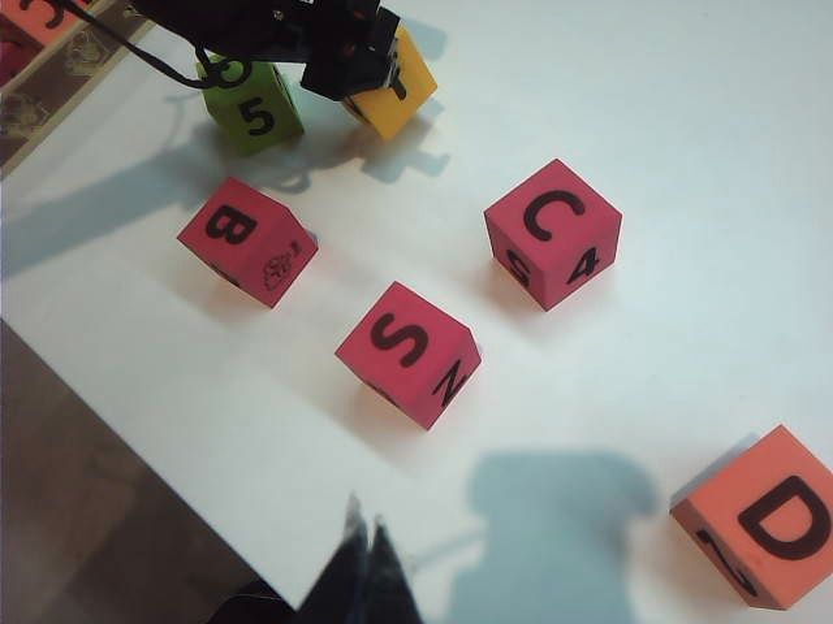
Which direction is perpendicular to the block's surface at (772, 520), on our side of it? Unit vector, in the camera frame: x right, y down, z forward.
x=-0.24, y=-0.40, z=-0.88
